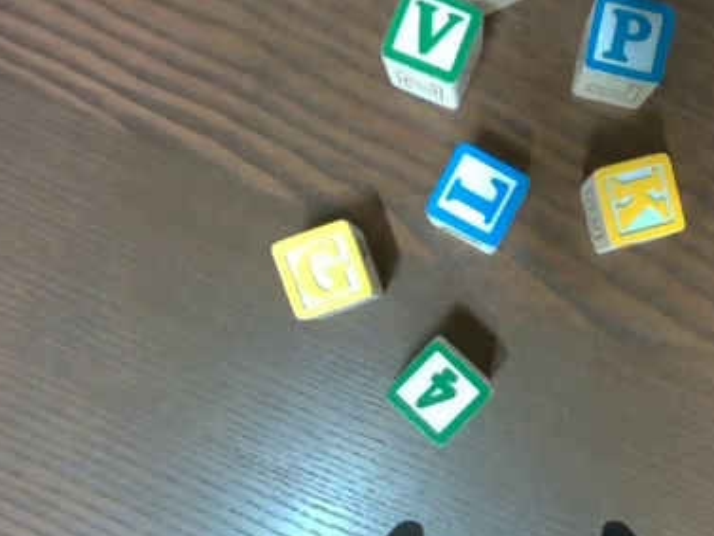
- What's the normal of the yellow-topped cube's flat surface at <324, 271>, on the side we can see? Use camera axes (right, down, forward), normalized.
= x=-0.18, y=-0.05, z=-0.98
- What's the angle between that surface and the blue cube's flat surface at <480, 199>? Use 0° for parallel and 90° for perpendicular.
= 1°
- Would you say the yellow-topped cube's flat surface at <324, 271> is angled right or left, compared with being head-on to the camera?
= left
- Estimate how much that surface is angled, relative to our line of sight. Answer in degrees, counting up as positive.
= 3
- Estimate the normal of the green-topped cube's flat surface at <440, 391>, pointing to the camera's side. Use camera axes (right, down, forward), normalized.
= x=-0.19, y=-0.05, z=-0.98
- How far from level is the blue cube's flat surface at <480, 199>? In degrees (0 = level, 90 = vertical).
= 1°
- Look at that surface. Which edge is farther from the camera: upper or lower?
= the upper edge
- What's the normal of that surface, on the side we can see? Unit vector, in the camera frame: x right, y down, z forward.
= x=-0.18, y=-0.08, z=-0.98
